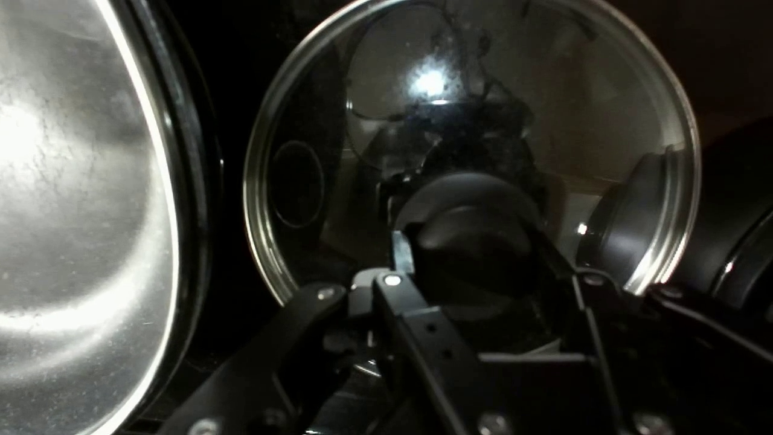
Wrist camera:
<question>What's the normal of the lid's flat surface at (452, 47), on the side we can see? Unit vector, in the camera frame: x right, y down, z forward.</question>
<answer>[-0.06, 0.36, -0.93]</answer>
